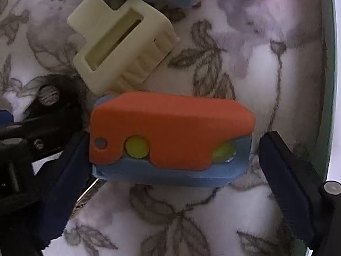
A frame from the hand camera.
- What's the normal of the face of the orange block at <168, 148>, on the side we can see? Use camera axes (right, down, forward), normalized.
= [0.08, 0.22, -0.97]
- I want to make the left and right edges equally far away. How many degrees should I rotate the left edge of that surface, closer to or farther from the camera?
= turn it 4° farther from the camera
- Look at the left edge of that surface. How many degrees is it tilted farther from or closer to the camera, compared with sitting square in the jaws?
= 6° closer to the camera
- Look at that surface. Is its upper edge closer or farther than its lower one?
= closer
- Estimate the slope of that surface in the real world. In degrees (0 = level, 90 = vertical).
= 26°
